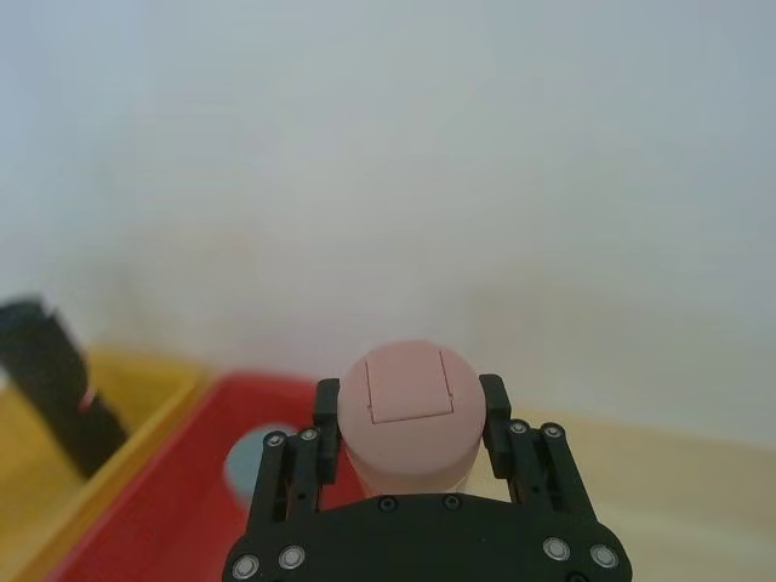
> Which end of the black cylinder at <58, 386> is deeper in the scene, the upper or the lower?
the lower end
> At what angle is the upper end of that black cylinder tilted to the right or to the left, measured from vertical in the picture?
33° to the left
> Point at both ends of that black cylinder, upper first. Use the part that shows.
<5, 304> and <109, 464>
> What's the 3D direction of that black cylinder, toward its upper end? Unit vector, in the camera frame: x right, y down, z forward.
[-0.04, -0.81, -0.59]
